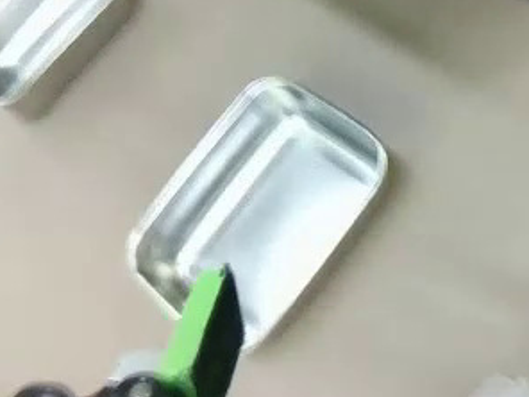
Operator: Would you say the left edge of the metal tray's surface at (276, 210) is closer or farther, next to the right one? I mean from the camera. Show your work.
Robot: Normal (right, down, forward): [-0.38, -0.26, -0.88]
Result: Farther
